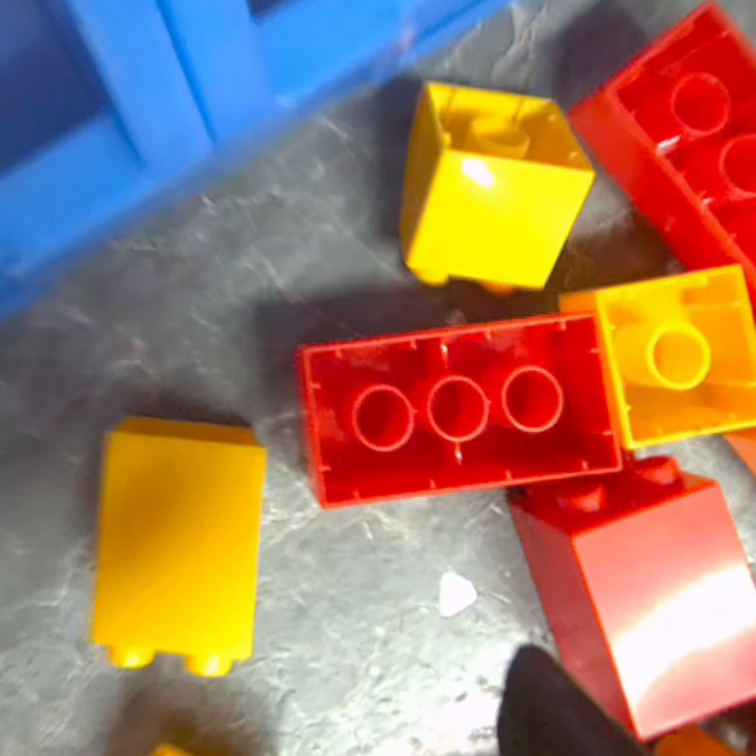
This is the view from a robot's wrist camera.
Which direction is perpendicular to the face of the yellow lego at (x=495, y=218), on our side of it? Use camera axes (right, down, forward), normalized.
x=0.09, y=0.69, z=-0.71
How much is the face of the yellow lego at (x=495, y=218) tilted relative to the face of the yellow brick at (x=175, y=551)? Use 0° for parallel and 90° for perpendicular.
42 degrees
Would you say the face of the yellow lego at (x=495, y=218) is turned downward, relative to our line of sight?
yes
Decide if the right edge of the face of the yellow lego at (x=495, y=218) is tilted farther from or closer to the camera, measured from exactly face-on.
farther
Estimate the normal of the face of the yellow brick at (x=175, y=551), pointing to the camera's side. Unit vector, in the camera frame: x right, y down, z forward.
x=0.20, y=0.03, z=-0.98
